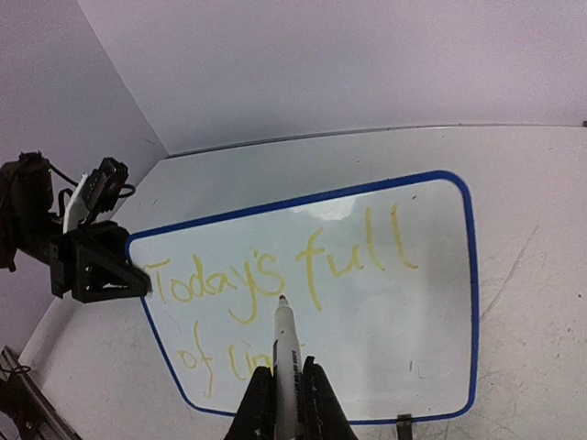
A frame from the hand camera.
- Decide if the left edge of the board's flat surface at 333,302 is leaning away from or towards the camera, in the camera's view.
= away from the camera
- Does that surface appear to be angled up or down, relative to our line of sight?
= down
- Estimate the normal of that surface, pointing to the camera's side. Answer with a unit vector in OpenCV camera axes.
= (-0.27, 0.20, -0.94)
